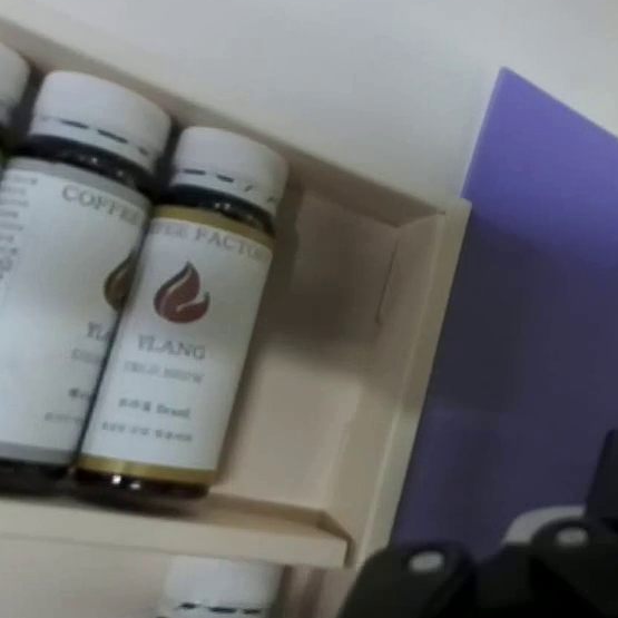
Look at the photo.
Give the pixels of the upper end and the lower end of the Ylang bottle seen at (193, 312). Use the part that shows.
(237, 133) and (147, 496)
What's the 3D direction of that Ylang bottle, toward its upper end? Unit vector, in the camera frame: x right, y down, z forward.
[0.21, -0.96, 0.17]
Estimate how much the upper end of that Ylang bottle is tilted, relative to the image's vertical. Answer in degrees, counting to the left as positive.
-14
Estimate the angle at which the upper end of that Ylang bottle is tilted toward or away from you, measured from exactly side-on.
Away from me by 9 degrees.
